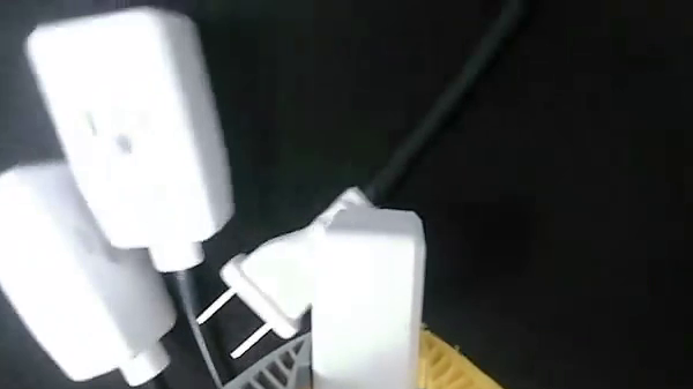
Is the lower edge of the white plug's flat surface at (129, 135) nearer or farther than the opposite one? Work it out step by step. Normal (right, down, forward): (-0.08, 0.24, -0.97)
Result: Farther.
